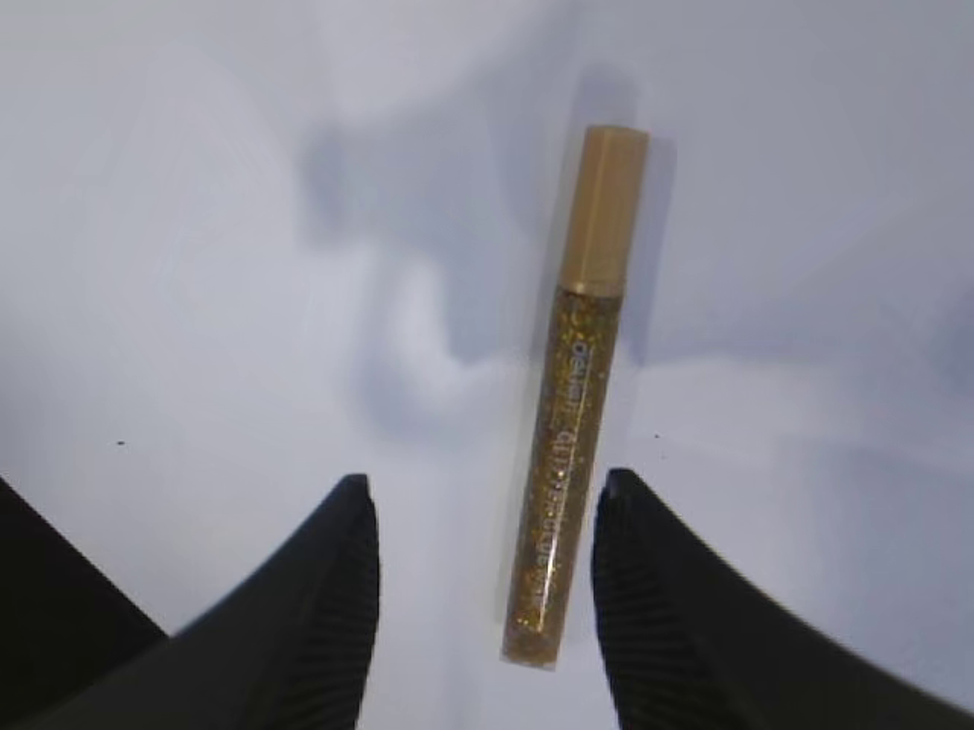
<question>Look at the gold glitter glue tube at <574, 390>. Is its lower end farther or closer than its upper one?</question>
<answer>farther</answer>
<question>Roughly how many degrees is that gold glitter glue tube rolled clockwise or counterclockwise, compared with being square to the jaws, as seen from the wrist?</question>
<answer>CW by 6 deg</answer>
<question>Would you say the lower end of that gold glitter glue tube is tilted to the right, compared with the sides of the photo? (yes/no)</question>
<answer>no</answer>
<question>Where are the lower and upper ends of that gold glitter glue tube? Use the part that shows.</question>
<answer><529, 665> and <618, 127></answer>
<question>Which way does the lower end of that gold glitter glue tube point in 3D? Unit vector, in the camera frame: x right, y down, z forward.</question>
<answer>x=-0.11, y=0.92, z=0.37</answer>
